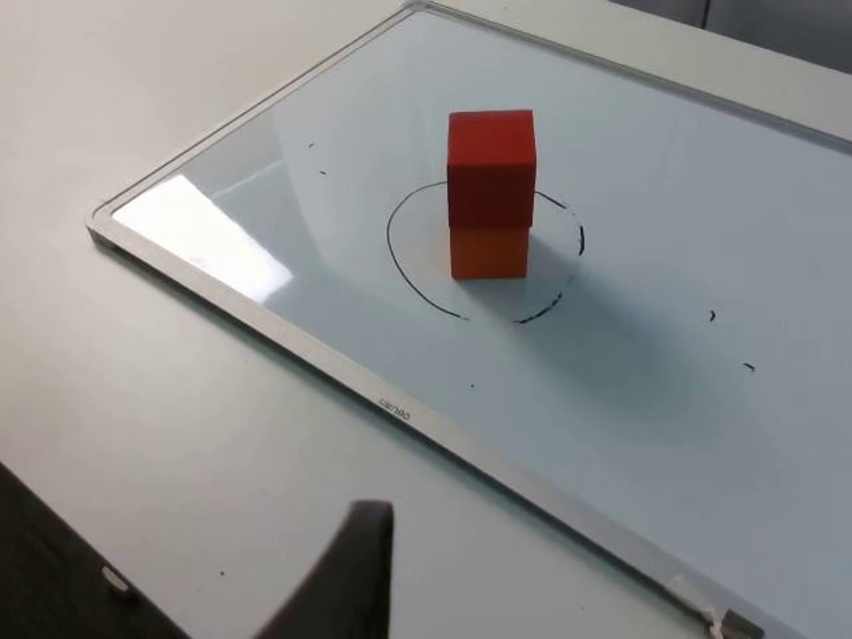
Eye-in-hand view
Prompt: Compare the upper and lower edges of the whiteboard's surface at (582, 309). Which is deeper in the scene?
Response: the upper edge

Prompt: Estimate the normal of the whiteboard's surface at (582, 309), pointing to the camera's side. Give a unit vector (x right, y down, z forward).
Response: (-0.05, -0.67, -0.74)

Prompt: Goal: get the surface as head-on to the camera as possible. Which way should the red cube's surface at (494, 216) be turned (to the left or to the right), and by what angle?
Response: turn it 2 deg to the right

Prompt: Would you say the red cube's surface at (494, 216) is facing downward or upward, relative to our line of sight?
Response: downward

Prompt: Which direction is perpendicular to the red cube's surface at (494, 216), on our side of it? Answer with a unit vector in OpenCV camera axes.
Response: (-0.07, 0.79, -0.61)

